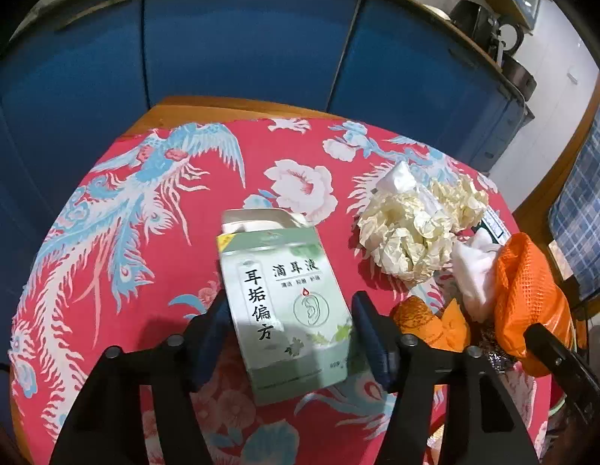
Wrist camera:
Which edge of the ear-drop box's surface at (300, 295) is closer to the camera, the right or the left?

The left edge

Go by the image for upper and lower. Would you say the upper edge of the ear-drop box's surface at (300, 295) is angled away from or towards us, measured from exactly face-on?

Away from us

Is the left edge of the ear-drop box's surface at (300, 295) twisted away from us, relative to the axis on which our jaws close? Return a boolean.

False

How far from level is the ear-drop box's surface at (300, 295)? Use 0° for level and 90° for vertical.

6°

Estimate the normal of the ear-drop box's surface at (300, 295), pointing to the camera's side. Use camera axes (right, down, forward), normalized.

x=0.27, y=-0.51, z=-0.82

